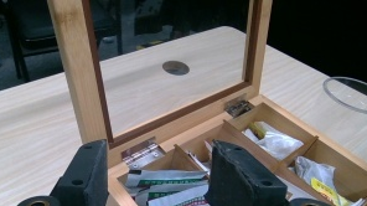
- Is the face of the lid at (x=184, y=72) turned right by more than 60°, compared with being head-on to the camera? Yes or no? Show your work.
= Normal (right, down, forward): x=0.69, y=0.24, z=-0.68
Result: No.
